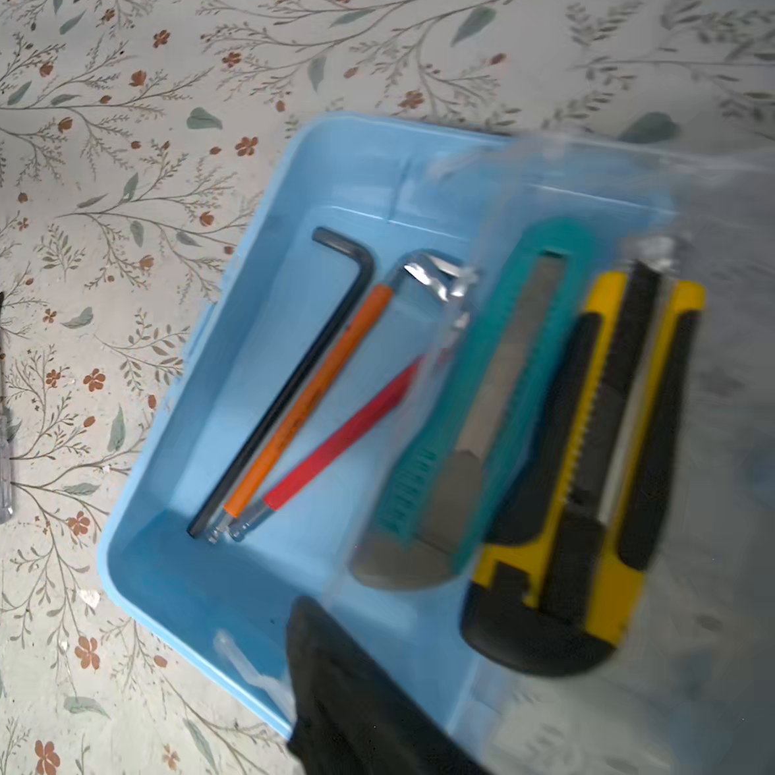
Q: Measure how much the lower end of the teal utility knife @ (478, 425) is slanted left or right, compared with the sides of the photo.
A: 26 degrees left
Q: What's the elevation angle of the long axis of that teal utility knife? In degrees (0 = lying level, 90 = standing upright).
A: 4 degrees
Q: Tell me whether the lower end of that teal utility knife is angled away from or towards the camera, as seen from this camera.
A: towards
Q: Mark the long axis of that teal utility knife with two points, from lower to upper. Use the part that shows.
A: (391, 602) and (578, 220)
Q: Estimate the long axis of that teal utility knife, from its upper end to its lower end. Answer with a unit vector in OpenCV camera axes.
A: (-0.41, 0.85, -0.34)
